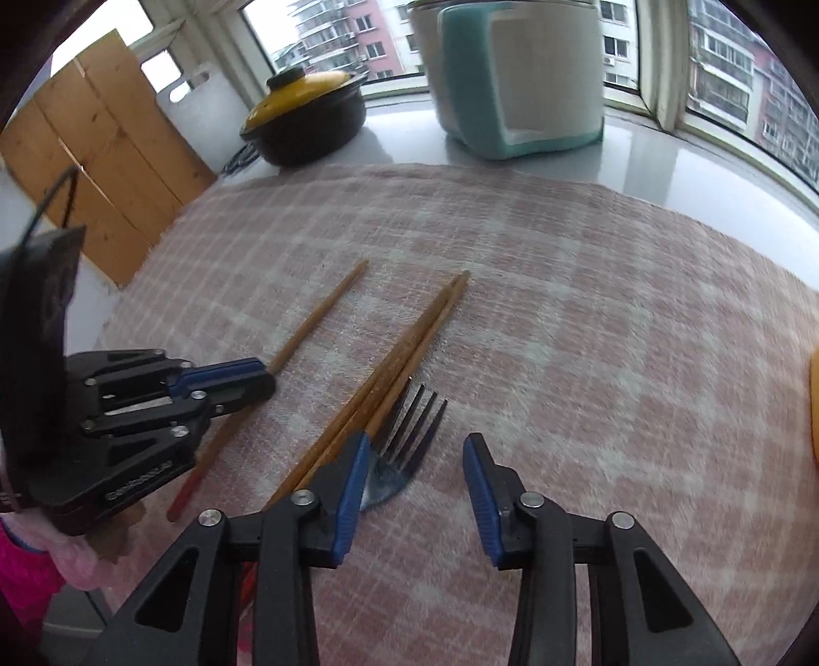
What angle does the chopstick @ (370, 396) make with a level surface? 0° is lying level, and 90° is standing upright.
1 degree.
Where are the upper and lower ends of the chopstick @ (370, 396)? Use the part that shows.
(473, 275) and (269, 515)
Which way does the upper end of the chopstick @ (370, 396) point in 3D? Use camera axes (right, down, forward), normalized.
x=0.64, y=-0.74, z=0.23
